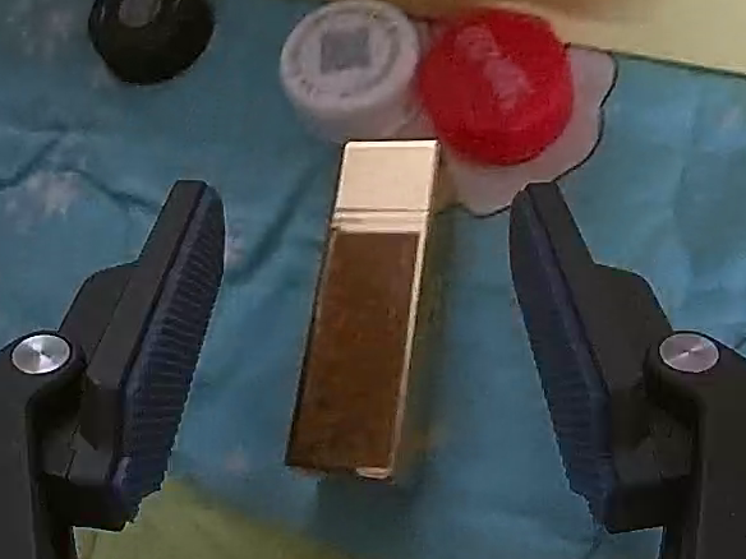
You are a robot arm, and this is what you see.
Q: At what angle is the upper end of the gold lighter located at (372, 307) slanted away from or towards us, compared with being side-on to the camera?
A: 17 degrees away
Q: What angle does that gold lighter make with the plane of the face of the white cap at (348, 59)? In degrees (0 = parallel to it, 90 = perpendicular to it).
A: 3 degrees
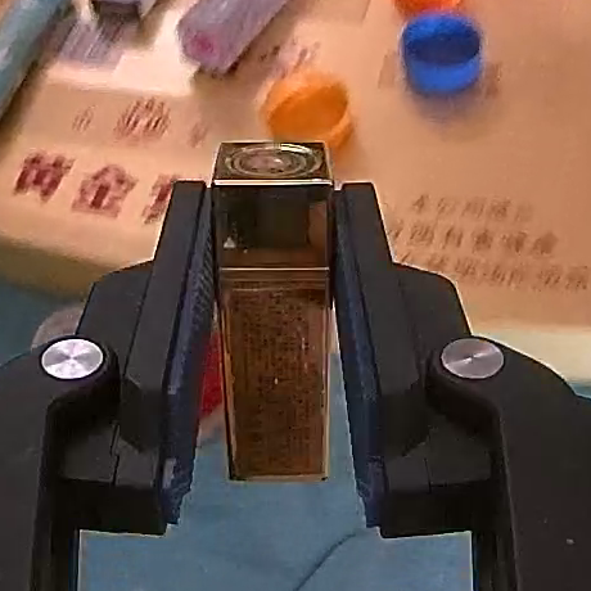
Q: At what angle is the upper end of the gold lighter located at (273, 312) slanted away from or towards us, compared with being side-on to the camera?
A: 8 degrees towards
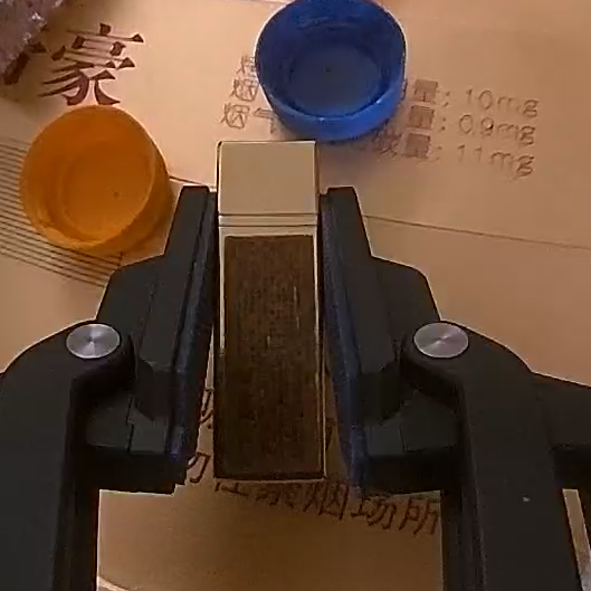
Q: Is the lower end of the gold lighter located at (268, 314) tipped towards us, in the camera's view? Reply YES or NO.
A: YES
